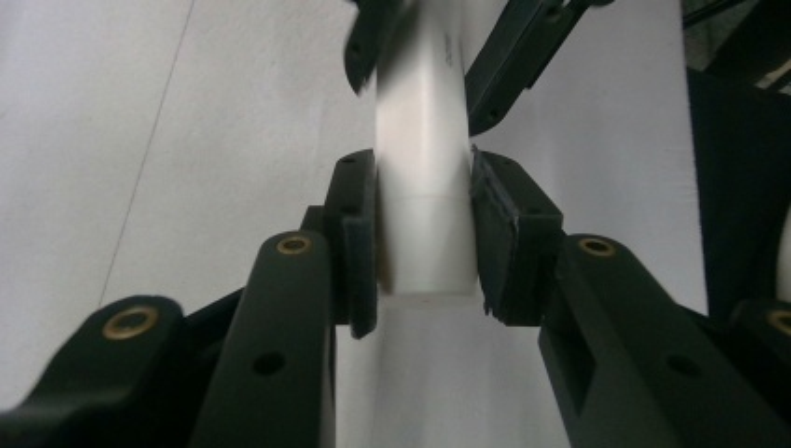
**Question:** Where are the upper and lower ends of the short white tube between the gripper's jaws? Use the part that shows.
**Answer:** (412, 1) and (433, 303)

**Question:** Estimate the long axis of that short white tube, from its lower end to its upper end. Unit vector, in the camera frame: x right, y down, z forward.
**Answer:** (-0.03, -0.93, 0.36)

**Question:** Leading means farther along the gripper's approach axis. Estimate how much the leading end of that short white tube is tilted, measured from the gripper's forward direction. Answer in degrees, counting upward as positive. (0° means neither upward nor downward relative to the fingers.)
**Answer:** 51

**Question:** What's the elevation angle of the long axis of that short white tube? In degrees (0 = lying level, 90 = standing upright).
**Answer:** 6°

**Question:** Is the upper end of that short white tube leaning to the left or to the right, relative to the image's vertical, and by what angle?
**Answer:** To the left by 4°

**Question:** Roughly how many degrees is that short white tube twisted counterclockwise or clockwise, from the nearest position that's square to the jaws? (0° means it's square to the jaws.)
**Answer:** Counterclockwise by 3°

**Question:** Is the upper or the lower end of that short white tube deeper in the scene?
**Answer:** The upper end

